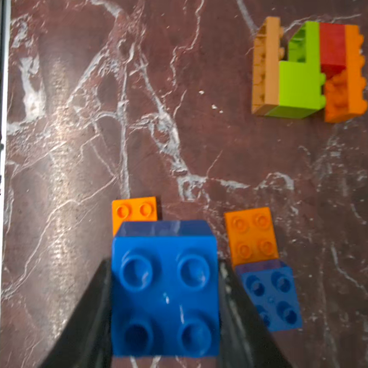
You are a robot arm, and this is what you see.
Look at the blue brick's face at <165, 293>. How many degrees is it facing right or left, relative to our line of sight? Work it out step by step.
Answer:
Normal (right, down, forward): [0.06, 0.00, -1.00]
Result: 0 deg
